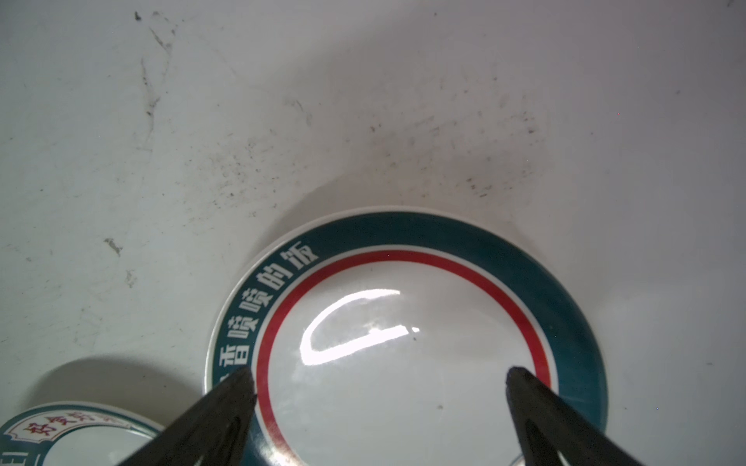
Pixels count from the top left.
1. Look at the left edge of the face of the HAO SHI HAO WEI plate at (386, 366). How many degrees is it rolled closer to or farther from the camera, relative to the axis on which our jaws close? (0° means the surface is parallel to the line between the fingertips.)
4° farther.
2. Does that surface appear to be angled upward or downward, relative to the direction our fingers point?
Up.
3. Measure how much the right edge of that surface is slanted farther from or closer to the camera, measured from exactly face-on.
3° closer.
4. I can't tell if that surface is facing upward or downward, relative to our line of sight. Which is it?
Down.
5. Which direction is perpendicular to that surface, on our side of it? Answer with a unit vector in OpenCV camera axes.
(-0.09, 0.20, -0.98)
